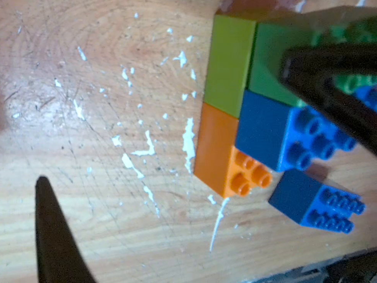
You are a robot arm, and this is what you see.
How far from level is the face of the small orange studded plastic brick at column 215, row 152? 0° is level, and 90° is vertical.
86 degrees
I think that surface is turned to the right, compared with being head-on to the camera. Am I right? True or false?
false
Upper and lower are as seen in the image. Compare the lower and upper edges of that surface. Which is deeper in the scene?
lower
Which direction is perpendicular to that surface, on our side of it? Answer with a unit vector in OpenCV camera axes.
x=-0.72, y=0.23, z=-0.66
